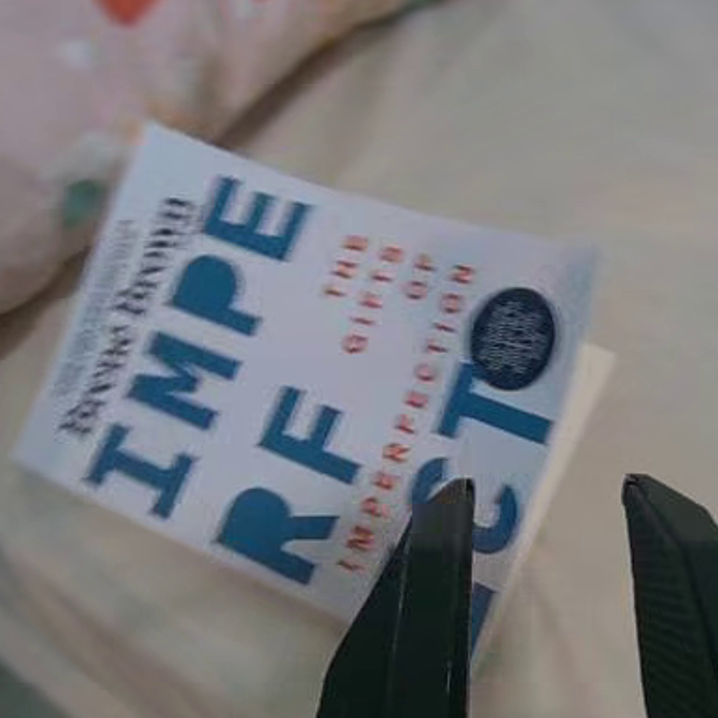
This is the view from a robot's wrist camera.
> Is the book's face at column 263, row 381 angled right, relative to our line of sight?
No.
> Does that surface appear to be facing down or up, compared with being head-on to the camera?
Up.
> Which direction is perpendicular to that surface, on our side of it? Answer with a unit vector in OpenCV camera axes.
[-0.35, -0.26, -0.90]
